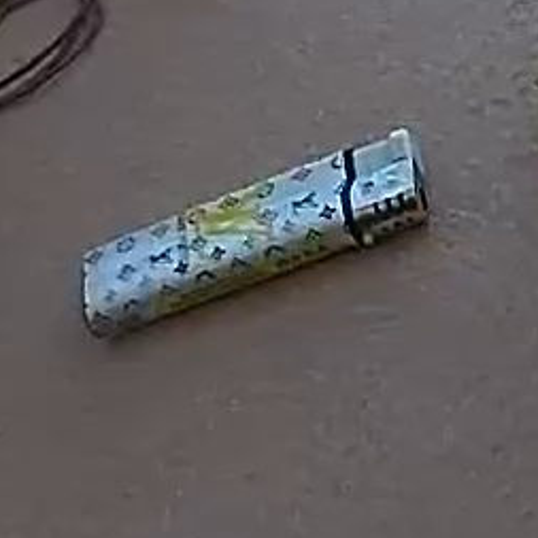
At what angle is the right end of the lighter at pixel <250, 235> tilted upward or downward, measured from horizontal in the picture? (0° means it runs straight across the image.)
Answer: Up by 22°.
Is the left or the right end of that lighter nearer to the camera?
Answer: Right.
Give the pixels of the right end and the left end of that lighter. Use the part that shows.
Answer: <424, 169> and <78, 305>
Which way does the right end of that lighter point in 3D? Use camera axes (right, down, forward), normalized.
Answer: [0.90, -0.34, -0.28]
